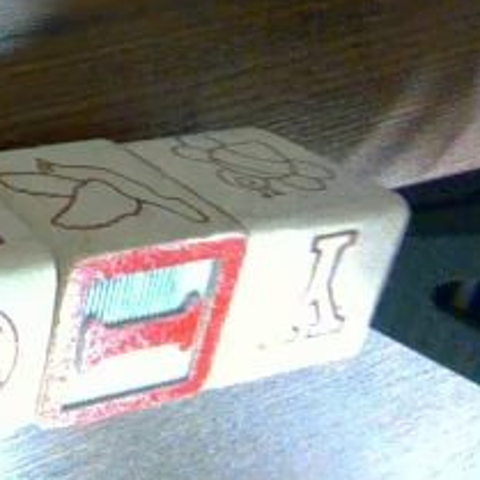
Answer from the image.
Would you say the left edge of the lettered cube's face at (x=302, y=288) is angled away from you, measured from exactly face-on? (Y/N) N
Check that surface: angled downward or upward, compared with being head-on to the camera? Downward
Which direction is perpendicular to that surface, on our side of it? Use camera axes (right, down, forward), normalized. x=0.67, y=0.48, z=-0.56
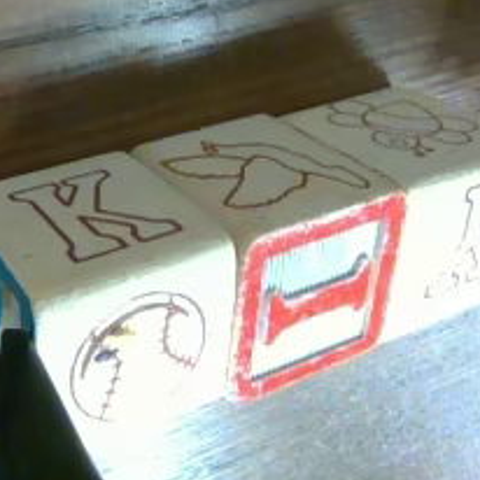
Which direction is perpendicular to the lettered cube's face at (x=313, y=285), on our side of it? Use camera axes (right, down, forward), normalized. x=0.61, y=0.46, z=-0.65
